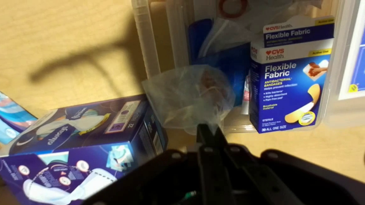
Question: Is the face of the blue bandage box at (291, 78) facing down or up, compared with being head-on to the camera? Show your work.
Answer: Normal (right, down, forward): x=0.11, y=0.44, z=-0.89
Result: down

